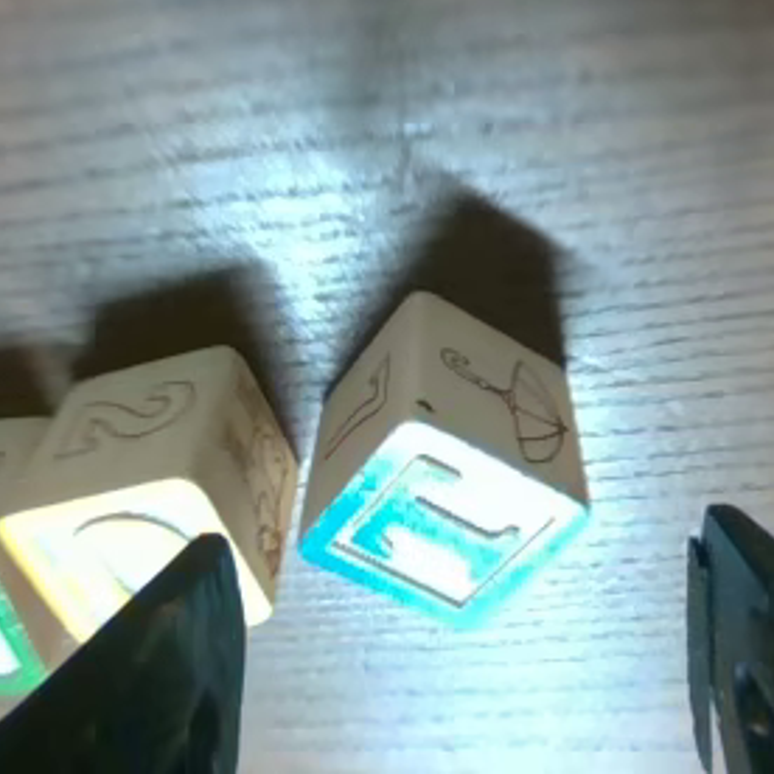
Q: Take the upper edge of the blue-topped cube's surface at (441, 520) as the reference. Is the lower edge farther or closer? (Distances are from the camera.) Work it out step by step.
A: Normal (right, down, forward): [-0.07, 0.60, -0.80]
Result: Farther.
